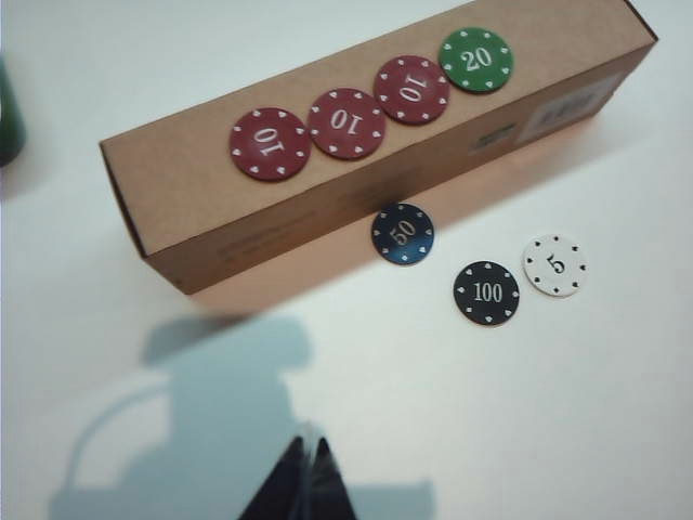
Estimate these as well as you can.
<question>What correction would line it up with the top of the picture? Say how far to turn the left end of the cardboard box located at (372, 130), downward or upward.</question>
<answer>Turn it 23° upward</answer>
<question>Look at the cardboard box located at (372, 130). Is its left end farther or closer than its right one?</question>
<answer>Closer</answer>
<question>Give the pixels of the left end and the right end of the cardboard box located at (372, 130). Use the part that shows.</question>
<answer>(130, 233) and (650, 12)</answer>
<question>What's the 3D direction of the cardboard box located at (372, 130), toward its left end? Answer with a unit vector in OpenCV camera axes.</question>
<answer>[-0.89, 0.42, -0.15]</answer>
